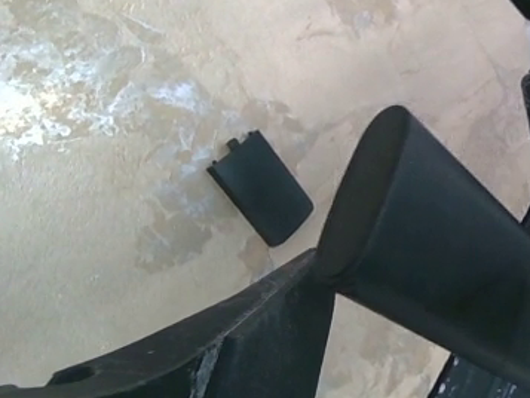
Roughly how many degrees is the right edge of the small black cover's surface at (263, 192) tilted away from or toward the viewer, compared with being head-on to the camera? 34 degrees away from the viewer.
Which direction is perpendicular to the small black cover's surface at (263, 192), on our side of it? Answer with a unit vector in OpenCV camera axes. [0.55, -0.19, -0.81]
